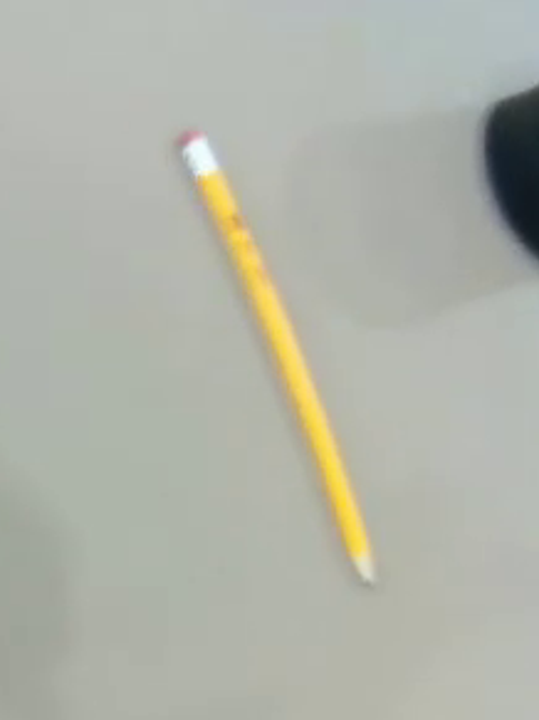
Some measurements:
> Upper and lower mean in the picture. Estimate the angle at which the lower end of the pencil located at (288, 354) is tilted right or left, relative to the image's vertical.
right by 22°
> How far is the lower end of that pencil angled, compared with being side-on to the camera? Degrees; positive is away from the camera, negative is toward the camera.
4
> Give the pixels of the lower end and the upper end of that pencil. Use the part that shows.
(370, 584) and (185, 134)
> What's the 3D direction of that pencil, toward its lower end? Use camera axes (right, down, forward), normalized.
x=0.38, y=0.92, z=0.06
